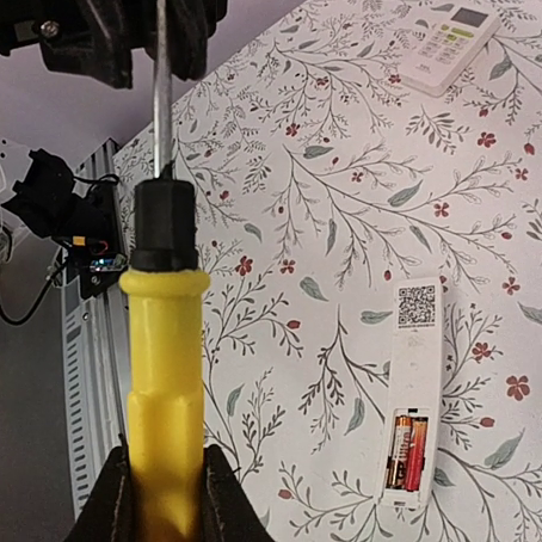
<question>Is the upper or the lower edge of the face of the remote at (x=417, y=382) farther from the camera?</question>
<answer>Upper</answer>
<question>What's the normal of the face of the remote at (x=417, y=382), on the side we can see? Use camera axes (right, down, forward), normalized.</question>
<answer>[-0.45, -0.40, -0.79]</answer>
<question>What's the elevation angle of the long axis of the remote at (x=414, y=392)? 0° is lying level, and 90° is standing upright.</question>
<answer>2 degrees</answer>
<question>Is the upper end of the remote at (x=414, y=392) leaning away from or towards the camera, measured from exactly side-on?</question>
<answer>Away</answer>
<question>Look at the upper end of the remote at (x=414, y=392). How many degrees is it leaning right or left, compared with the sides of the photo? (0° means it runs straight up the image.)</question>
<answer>Right by 5 degrees</answer>
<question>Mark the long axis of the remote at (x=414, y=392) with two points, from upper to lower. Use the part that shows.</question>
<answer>(x=418, y=277) and (x=397, y=508)</answer>
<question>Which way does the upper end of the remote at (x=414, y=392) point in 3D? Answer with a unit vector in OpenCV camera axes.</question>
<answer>[0.12, -0.92, 0.38]</answer>
